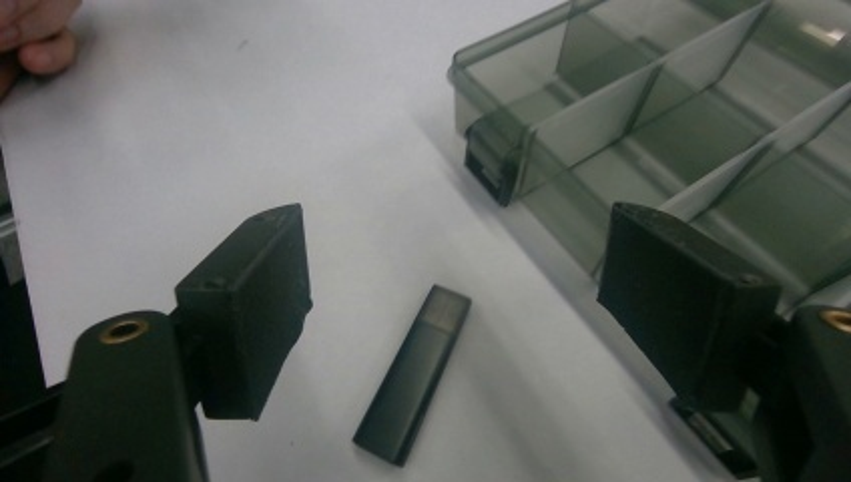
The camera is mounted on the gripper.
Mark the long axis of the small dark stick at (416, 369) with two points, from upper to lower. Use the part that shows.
(451, 290) and (377, 456)
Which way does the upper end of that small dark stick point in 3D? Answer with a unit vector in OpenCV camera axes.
x=0.40, y=-0.80, z=0.44
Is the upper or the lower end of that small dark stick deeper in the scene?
The upper end.
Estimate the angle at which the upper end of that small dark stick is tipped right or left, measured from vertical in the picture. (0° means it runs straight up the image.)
Right by 24°.
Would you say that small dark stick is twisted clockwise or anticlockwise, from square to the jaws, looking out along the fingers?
Clockwise.
